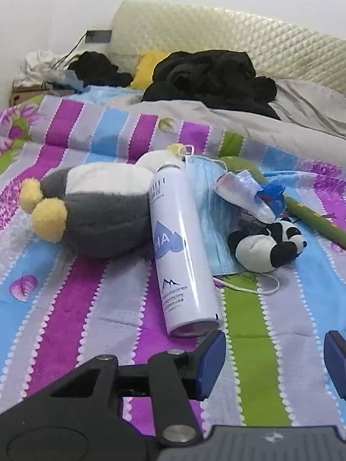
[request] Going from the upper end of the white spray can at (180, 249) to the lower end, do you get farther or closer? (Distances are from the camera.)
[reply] Closer.
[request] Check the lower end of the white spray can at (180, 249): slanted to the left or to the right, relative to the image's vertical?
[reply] To the right.
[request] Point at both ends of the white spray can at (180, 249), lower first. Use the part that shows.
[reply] (198, 336) and (166, 162)
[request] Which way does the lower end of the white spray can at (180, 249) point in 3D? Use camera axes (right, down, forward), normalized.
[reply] (0.14, 0.82, -0.56)
